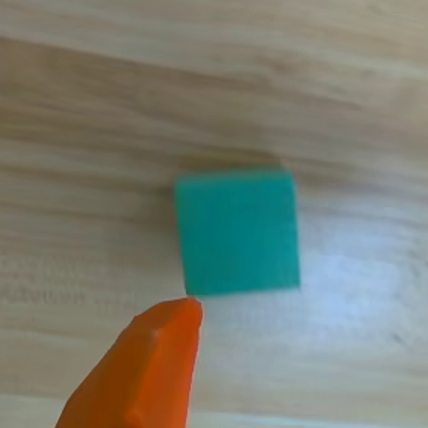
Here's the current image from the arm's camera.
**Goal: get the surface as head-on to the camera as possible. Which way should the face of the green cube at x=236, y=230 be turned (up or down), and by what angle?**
Turn it up by 10°.

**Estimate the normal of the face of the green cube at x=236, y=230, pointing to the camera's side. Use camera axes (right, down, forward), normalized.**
(-0.02, 0.15, -0.99)

